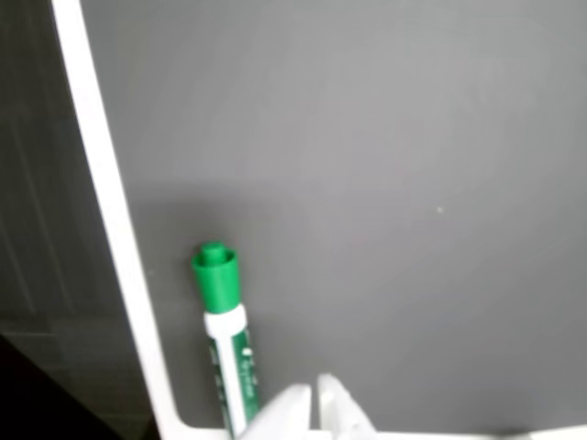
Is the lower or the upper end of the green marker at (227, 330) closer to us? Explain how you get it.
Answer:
Ends: upper (212, 242); lower (245, 434)
Axis, lower to upper (right, down, forward): [-0.08, -0.95, -0.29]
Result: Upper.
